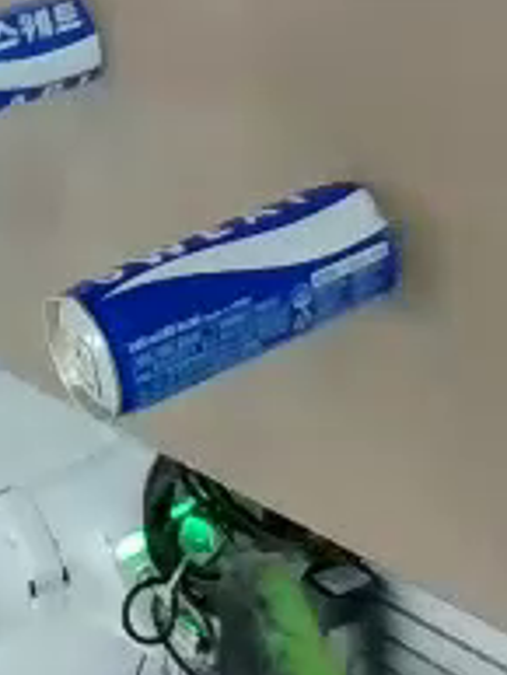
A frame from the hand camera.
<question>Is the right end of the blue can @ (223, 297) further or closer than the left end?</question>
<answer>further</answer>
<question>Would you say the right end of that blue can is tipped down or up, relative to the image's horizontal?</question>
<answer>up</answer>
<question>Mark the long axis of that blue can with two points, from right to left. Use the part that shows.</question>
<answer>(388, 220) and (57, 372)</answer>
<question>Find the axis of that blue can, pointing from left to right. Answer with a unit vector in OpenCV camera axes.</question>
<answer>(0.80, -0.38, 0.46)</answer>
